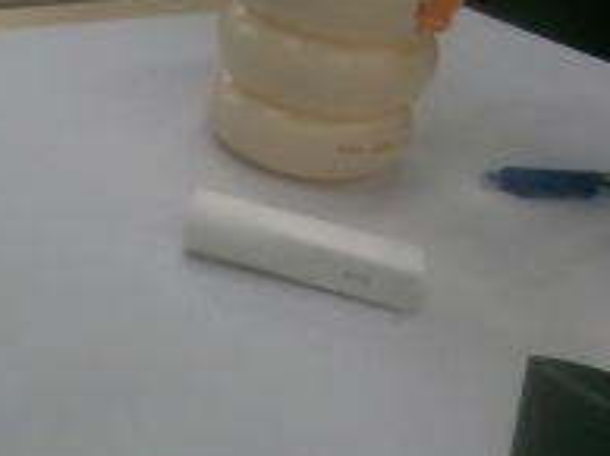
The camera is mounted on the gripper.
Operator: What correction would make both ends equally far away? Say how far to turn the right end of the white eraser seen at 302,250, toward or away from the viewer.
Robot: turn it 3 deg toward the viewer
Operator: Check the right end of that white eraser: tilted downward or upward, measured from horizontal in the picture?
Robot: down
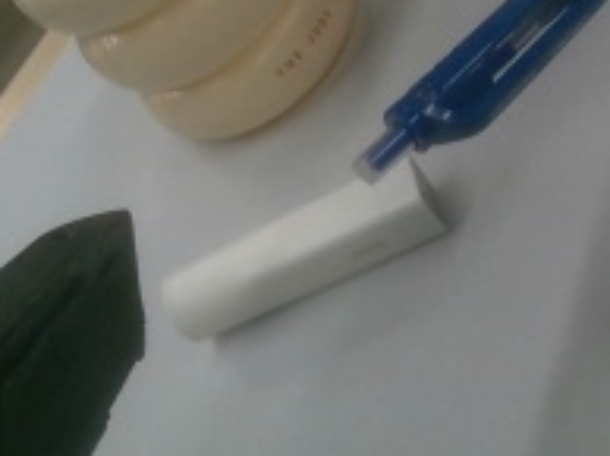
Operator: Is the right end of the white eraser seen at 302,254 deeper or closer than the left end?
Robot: closer
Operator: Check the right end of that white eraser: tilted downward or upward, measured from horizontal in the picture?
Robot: up
